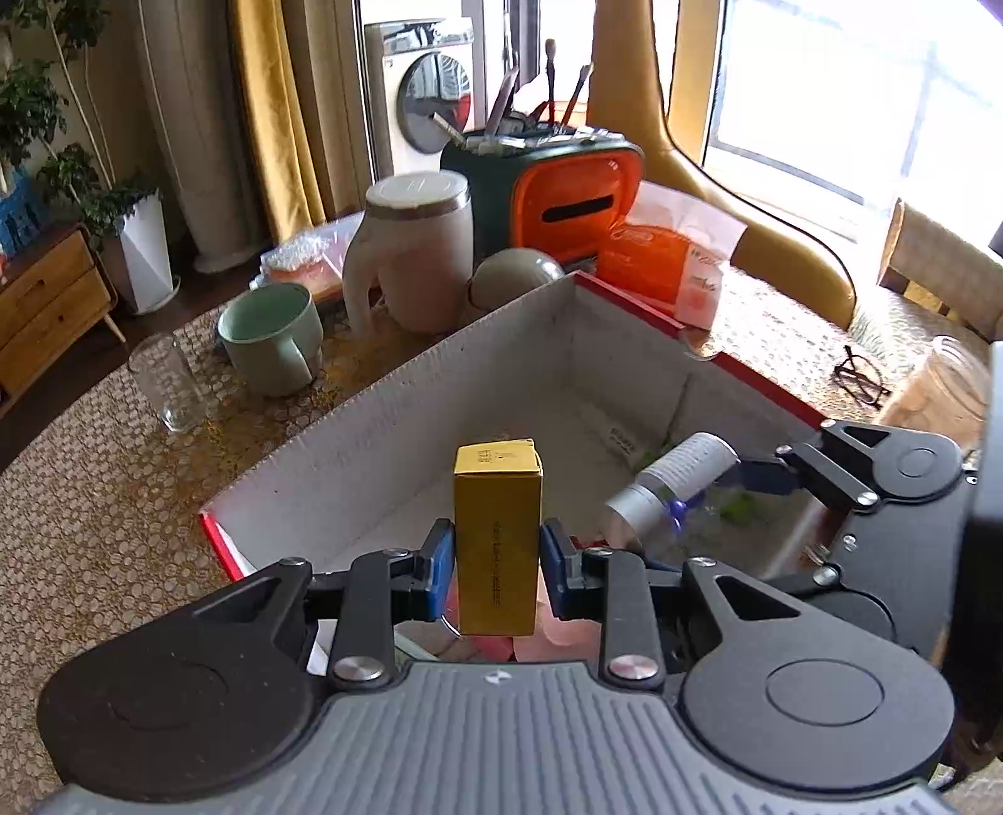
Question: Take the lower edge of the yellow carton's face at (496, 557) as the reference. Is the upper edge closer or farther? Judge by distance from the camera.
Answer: closer

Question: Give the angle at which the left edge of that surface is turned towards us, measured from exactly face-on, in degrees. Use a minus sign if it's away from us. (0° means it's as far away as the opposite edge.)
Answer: -4

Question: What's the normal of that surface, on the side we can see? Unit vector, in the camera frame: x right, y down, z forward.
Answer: [-0.05, 0.15, -0.99]

